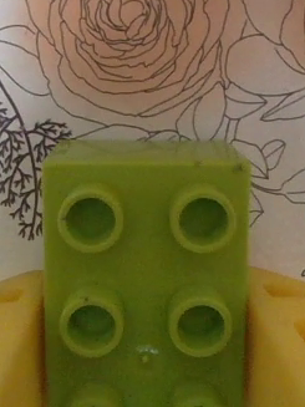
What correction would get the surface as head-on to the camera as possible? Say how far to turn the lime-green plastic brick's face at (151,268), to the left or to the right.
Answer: Turn it 1° to the left
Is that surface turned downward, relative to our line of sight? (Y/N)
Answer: Y
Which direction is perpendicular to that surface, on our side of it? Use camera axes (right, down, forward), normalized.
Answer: x=0.02, y=0.29, z=-0.96
